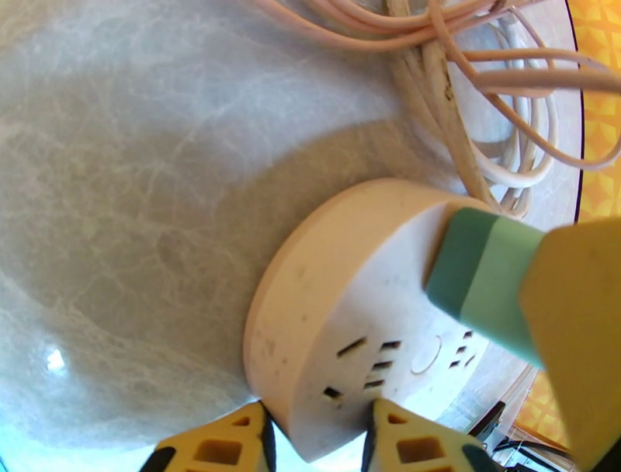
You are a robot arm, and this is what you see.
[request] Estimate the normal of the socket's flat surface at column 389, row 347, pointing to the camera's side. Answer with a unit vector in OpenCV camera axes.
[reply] (0.50, 0.29, -0.82)
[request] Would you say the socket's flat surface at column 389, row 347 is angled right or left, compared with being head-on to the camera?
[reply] Right
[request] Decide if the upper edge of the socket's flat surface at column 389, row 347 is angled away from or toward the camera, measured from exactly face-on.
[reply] Toward
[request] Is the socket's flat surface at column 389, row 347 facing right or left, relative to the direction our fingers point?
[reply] Right
